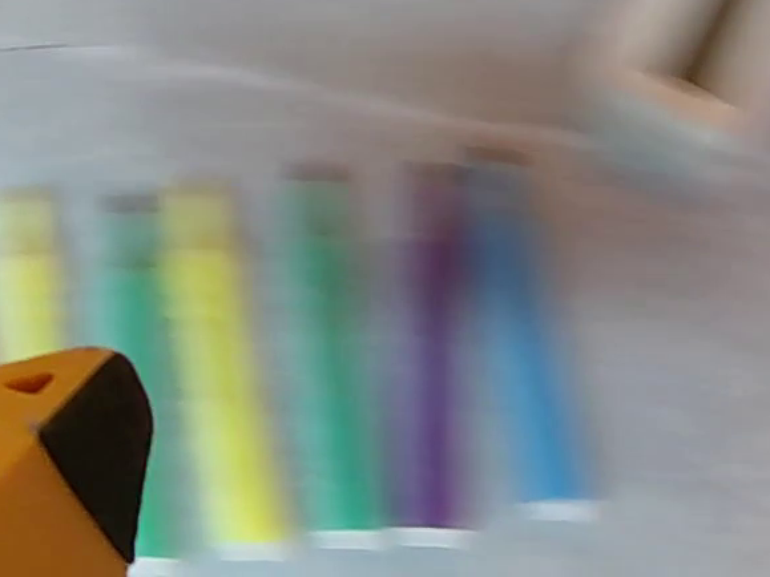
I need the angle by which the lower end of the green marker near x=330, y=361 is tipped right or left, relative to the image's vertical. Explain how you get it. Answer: Ends: lower x=347, y=548; upper x=321, y=168
Result: 4 deg right.
